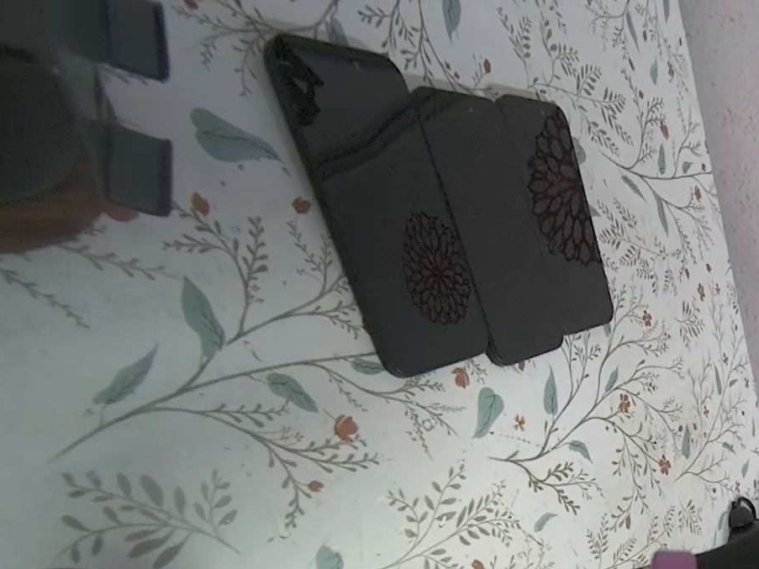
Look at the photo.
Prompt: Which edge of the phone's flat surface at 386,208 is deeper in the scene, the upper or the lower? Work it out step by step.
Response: Normal (right, down, forward): (0.55, -0.26, -0.79)
Result: Upper

